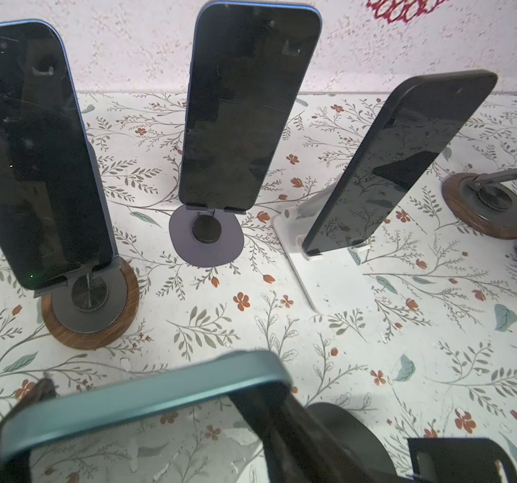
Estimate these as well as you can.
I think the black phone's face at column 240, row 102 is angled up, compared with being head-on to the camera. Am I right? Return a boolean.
False

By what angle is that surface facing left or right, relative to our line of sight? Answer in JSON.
{"direction": "right", "degrees": 6}

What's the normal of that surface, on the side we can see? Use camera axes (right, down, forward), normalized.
[0.10, 0.78, -0.62]

